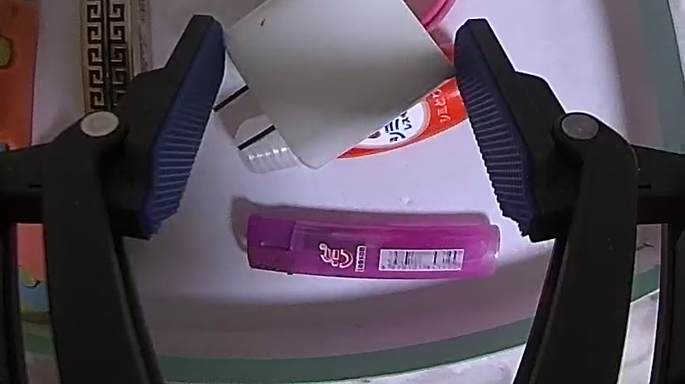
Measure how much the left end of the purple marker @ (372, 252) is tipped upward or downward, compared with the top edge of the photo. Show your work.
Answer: Ends: left (245, 243); right (499, 247)
Result: up by 1°
